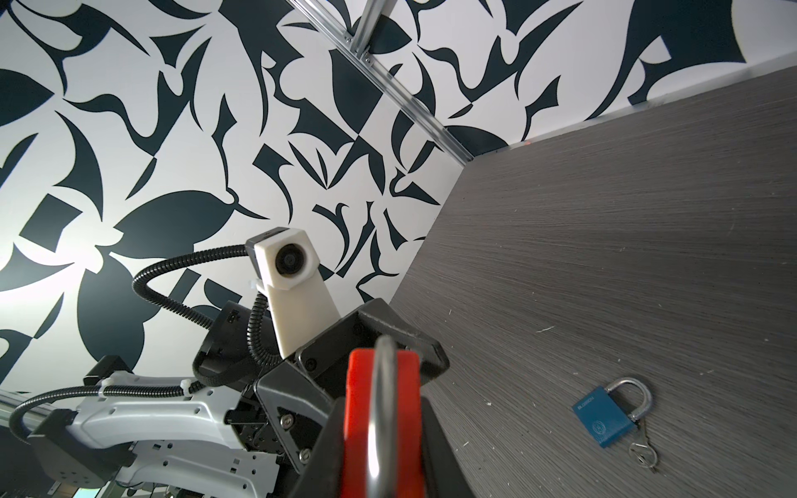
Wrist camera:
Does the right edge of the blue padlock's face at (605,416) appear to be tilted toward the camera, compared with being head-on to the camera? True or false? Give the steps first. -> Normal (right, down, forward): [-0.76, -0.52, -0.39]
Result: True.
